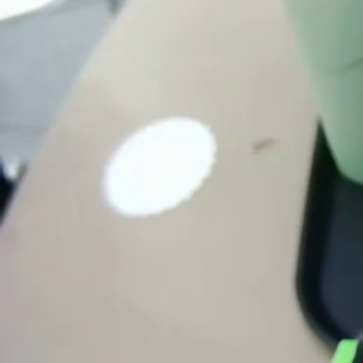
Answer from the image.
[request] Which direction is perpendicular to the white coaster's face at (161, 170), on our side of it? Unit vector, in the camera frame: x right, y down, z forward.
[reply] (-0.38, -0.63, -0.67)
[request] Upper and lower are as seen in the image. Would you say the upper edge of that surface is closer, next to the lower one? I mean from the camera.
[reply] no
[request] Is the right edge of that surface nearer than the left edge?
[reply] yes
